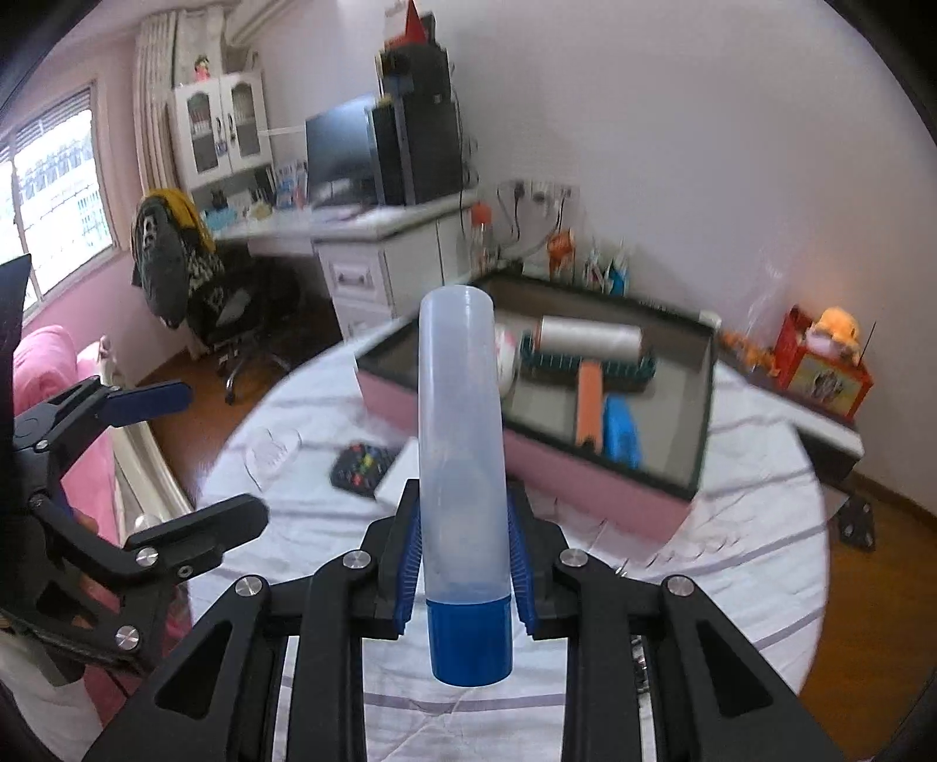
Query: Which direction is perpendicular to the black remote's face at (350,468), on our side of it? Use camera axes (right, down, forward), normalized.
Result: [-0.15, -0.73, -0.66]
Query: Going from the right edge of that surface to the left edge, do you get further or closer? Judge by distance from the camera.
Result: further
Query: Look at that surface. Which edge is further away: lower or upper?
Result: the upper edge
